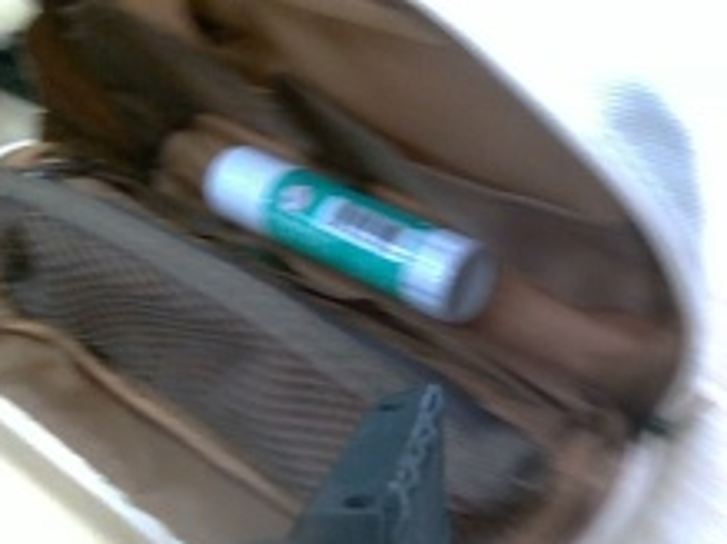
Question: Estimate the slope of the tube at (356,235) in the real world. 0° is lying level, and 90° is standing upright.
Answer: 3 deg

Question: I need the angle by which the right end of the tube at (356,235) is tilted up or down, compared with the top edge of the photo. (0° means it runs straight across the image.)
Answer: 24 deg down

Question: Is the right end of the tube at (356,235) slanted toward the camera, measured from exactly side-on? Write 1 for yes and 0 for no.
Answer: 1

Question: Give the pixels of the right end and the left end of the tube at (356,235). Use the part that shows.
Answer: (490,294) and (207,170)

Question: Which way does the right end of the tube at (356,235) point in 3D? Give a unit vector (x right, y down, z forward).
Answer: (0.71, 0.32, -0.63)

